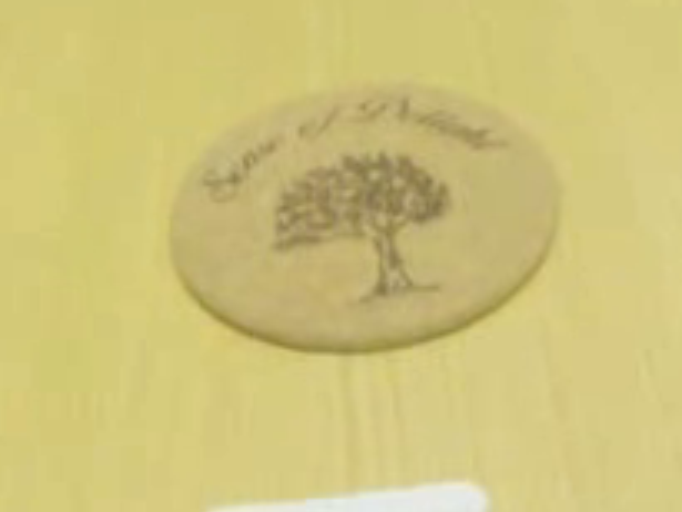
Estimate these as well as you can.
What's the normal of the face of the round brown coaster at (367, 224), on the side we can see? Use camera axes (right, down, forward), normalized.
(-0.13, -0.67, -0.73)
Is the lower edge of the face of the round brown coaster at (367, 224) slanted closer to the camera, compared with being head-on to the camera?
yes
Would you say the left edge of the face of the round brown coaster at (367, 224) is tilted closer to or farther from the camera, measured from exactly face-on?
farther
